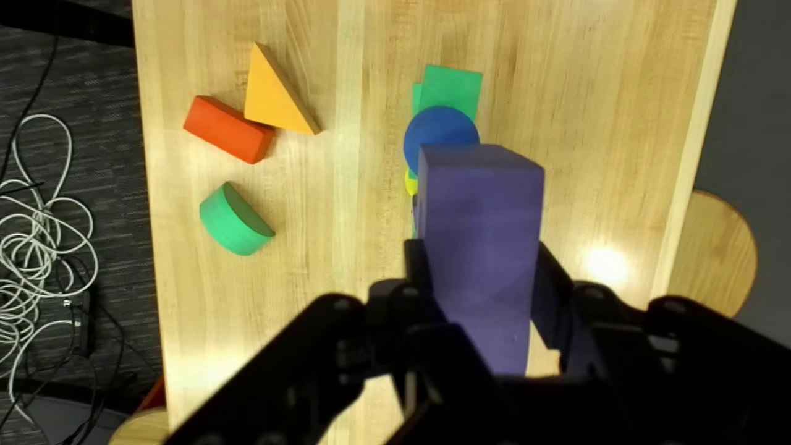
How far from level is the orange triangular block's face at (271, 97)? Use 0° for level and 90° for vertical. 4°
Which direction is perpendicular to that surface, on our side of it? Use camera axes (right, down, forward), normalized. x=0.07, y=0.22, z=-0.97
